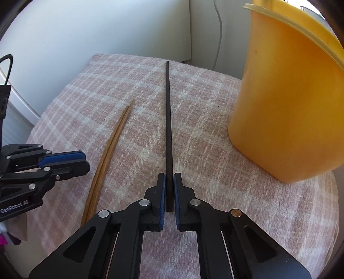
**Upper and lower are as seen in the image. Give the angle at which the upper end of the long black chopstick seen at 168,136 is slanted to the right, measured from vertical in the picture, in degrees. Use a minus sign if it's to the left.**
-1

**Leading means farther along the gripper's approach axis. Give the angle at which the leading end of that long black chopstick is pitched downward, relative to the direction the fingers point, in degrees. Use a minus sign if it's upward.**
-48

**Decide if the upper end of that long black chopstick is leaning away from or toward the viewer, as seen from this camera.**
away

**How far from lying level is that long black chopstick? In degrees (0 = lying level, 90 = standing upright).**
0°

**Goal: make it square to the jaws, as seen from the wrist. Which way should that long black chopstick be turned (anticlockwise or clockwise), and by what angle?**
turn it 2° clockwise

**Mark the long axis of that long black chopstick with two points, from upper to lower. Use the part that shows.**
167,61 and 170,212

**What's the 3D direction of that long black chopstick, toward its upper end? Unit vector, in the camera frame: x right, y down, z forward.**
(-0.03, -0.88, 0.47)

